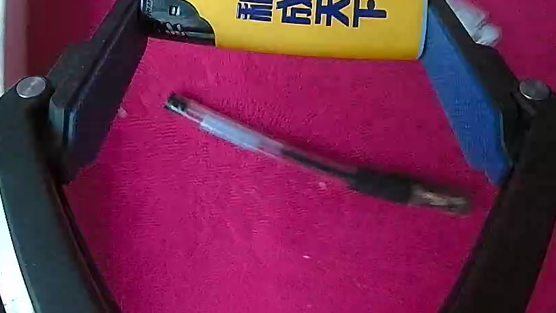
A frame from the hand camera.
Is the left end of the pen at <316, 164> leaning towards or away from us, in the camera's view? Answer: Towards
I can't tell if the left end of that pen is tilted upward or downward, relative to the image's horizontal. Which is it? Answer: Up
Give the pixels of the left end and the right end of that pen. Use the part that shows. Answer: <166, 100> and <472, 205>
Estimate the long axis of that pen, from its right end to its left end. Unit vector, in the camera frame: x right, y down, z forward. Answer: (-0.91, -0.38, -0.15)
